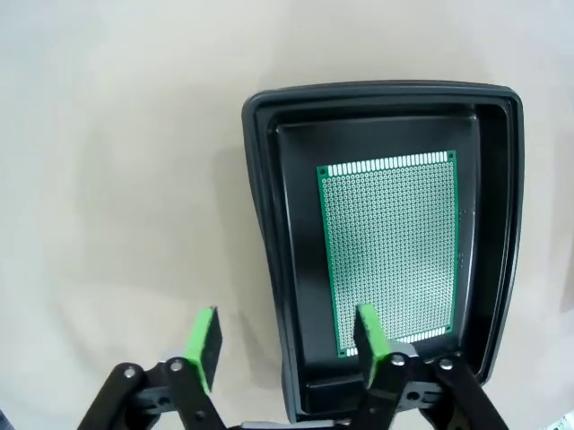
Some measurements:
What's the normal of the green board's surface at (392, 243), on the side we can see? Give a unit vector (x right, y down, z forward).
x=0.05, y=0.24, z=-0.97
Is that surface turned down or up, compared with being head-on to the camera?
down
